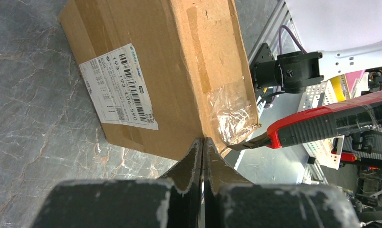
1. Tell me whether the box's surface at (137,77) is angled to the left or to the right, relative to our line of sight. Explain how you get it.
Normal (right, down, forward): (-0.67, 0.34, -0.66)
Result: to the left
